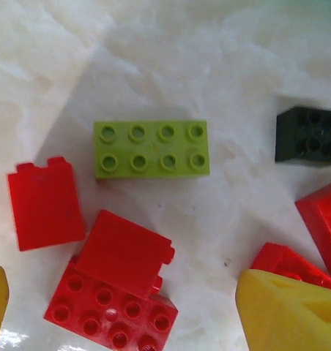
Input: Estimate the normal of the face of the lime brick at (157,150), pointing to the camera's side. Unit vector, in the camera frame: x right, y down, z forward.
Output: (0.25, -0.10, -0.96)
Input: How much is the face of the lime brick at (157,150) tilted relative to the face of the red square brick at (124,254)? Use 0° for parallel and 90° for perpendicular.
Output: 2 degrees.
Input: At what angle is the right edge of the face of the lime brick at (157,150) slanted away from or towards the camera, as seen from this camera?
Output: 13 degrees away.
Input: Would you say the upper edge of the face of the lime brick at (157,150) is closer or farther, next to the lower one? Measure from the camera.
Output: Farther.
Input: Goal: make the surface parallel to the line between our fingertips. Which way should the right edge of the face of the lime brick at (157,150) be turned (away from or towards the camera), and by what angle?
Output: Turn it 6 degrees towards the camera.
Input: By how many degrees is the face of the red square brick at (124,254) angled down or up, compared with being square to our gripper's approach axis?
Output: 31 degrees up.
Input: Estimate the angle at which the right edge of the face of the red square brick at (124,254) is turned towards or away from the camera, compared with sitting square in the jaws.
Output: 4 degrees away.
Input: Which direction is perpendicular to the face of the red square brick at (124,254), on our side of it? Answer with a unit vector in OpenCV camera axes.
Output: (0.21, -0.10, -0.97)
